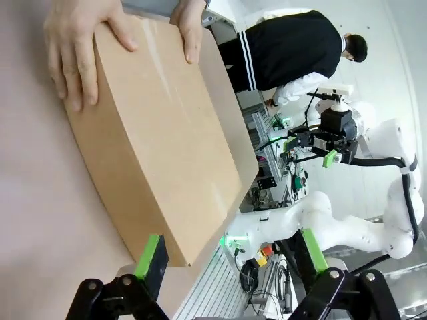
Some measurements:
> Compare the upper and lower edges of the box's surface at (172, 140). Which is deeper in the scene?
Upper.
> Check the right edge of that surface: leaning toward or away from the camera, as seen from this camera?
Away.
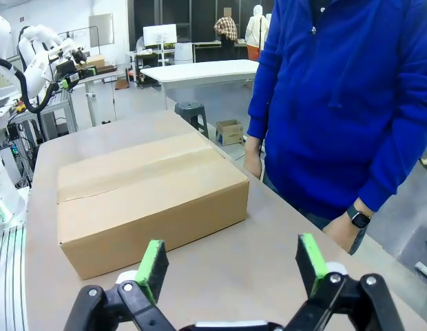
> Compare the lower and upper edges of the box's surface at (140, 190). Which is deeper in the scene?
Upper.
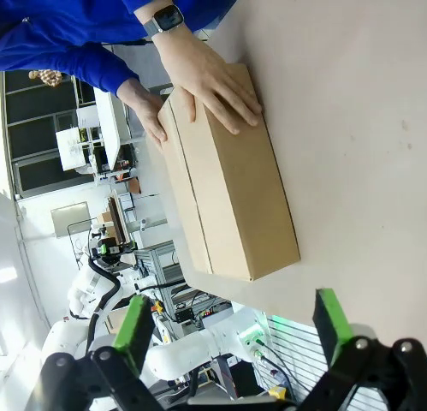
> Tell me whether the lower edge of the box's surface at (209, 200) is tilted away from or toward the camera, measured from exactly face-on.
Away.
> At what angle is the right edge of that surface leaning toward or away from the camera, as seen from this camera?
Toward by 65 degrees.
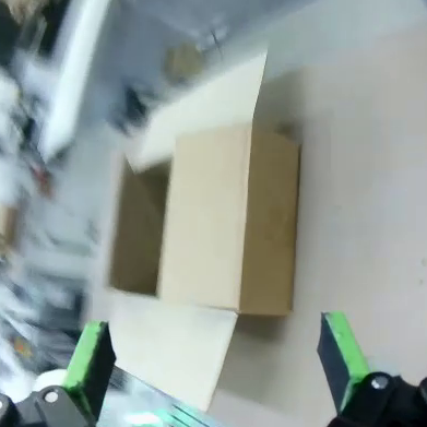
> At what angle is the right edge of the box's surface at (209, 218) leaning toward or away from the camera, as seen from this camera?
Toward by 34 degrees.
